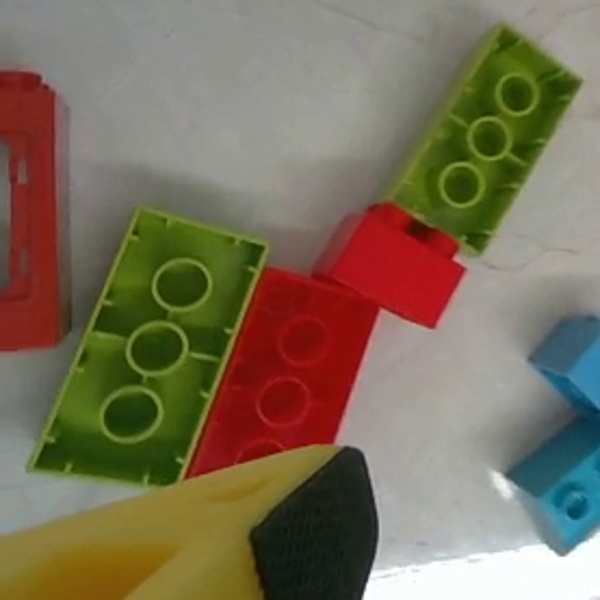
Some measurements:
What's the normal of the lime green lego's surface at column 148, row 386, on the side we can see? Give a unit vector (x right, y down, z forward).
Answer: [0.07, 0.01, -1.00]
